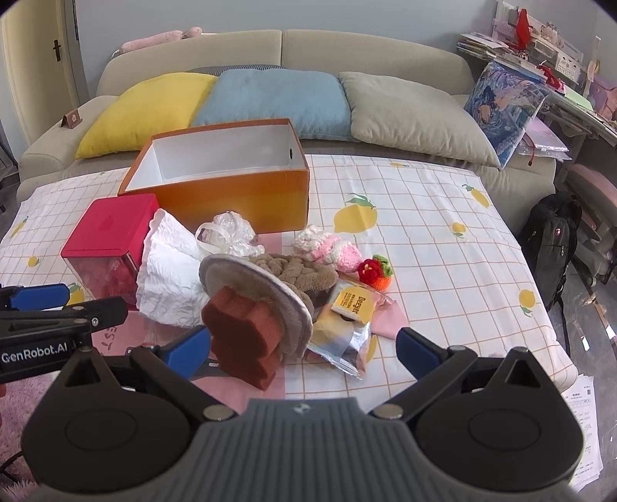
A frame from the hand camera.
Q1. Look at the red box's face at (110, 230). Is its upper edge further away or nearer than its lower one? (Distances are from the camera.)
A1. Further away.

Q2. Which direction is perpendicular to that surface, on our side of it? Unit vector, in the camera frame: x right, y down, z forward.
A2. (0.05, -0.67, -0.74)

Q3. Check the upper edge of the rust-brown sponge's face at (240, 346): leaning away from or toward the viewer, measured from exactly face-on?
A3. Toward.

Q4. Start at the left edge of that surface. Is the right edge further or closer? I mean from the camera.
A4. Closer.

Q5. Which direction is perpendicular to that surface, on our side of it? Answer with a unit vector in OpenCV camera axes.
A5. (-0.36, 0.51, -0.78)

